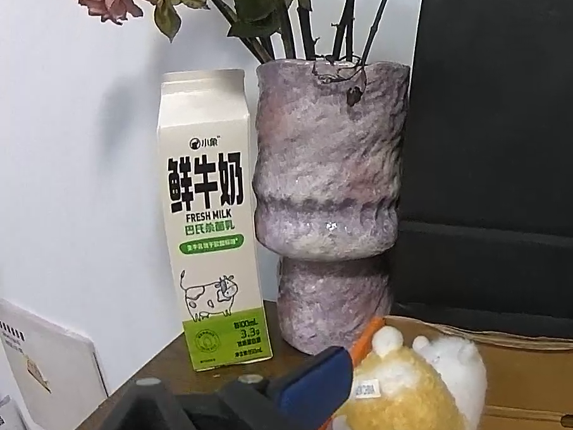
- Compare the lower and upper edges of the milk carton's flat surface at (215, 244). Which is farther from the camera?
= the lower edge
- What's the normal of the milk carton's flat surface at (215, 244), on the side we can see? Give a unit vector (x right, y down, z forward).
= (0.18, 0.23, -0.96)
